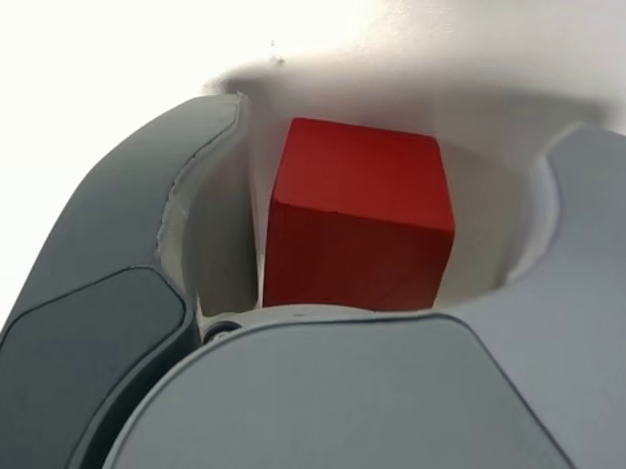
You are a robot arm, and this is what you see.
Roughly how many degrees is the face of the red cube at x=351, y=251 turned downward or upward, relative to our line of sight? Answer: Down by 38°.
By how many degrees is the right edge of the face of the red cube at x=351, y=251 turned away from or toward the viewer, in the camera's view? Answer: Toward by 2°.
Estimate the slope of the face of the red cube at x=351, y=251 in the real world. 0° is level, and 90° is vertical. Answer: 5°.
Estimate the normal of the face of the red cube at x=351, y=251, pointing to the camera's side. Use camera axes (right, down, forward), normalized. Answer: x=-0.09, y=0.59, z=-0.81
